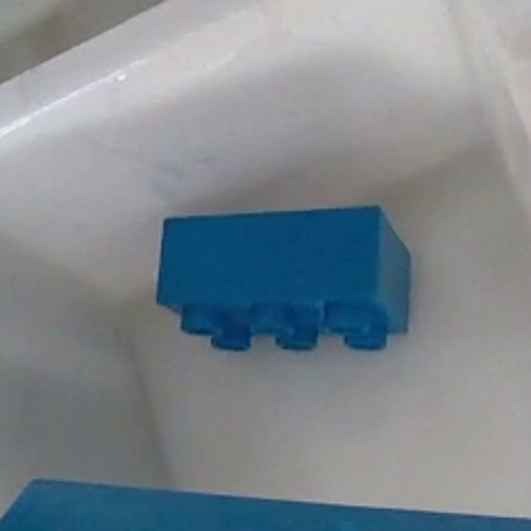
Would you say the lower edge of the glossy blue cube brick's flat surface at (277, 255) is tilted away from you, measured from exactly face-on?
No
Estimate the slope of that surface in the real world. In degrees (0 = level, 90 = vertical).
4°
